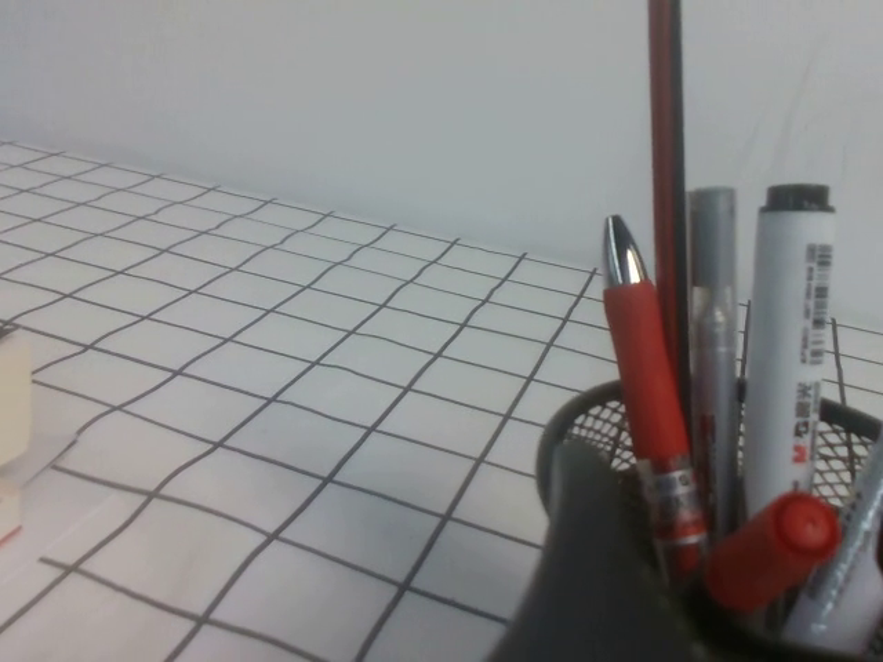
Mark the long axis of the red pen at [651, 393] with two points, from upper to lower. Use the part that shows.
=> [615, 215] and [689, 580]
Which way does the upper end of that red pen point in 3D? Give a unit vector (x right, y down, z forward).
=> x=-0.18, y=-0.98, z=0.09
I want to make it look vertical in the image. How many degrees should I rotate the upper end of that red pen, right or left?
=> turn it 11 degrees right
